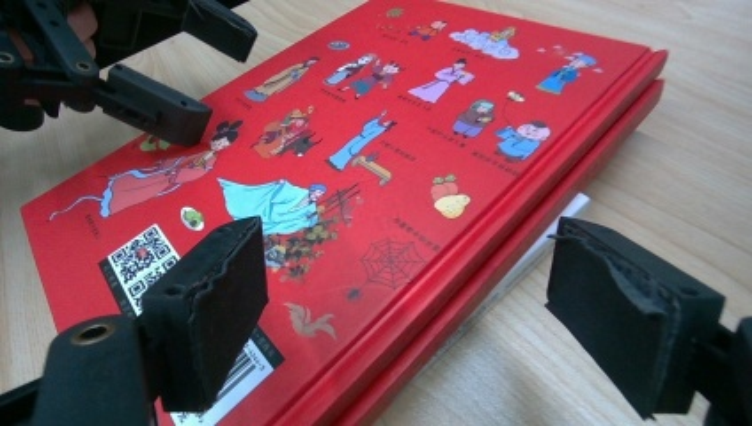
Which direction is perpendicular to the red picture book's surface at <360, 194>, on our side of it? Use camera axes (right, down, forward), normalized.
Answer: (-0.19, -0.61, -0.77)
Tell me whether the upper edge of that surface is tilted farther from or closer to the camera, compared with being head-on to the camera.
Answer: farther
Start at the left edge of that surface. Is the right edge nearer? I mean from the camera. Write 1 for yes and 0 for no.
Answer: 1
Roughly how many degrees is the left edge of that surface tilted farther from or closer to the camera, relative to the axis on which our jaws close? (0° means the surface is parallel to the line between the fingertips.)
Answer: farther by 11 degrees
